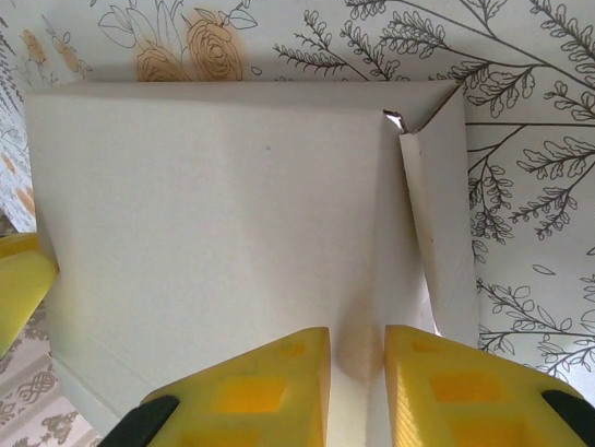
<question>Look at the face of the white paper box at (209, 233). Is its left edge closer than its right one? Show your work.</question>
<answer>Normal (right, down, forward): (-0.68, 0.23, -0.69)
Result: no</answer>
